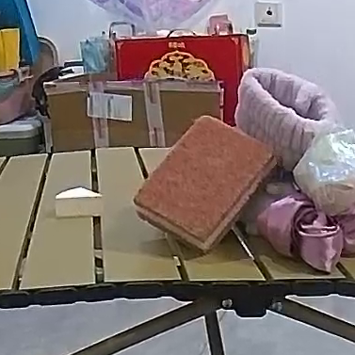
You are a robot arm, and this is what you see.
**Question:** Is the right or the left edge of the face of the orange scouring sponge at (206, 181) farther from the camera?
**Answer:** The left edge

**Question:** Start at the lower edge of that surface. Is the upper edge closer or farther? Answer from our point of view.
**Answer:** Farther

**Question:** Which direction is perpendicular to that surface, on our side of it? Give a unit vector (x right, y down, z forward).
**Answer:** x=-0.18, y=-0.49, z=-0.85

